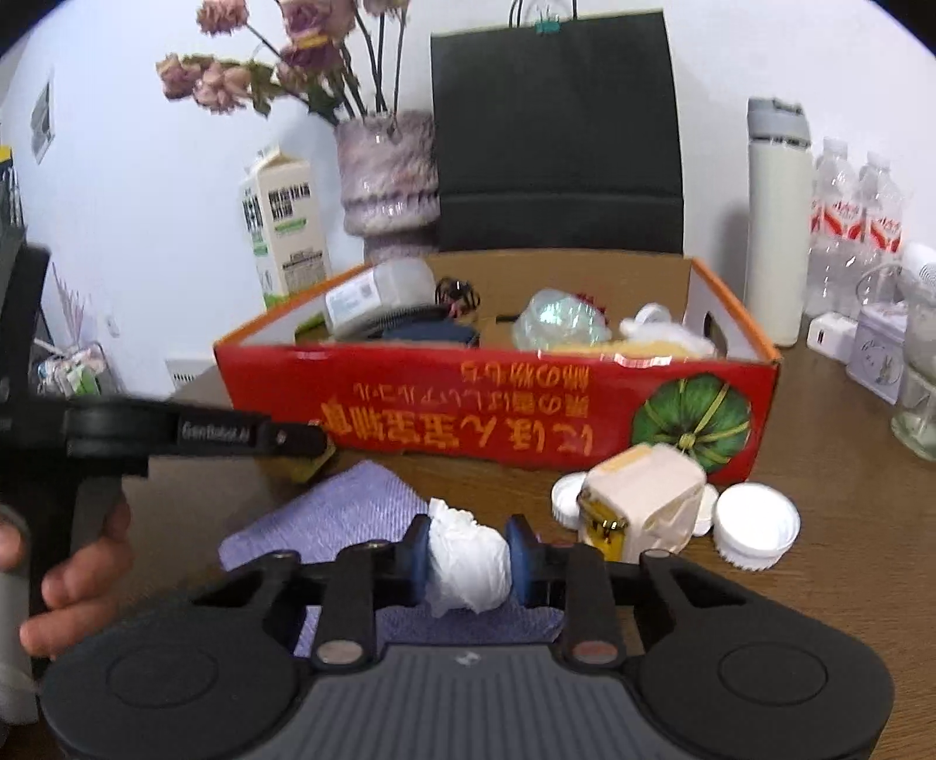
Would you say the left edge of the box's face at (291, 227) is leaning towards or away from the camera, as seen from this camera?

Towards

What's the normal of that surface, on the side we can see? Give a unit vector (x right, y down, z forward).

x=0.71, y=0.24, z=-0.66

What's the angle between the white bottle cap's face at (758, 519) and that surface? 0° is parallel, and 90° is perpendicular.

88 degrees

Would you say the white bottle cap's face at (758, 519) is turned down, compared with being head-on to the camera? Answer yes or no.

No

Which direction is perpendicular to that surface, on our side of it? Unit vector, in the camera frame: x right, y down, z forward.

x=-0.14, y=-0.86, z=-0.50

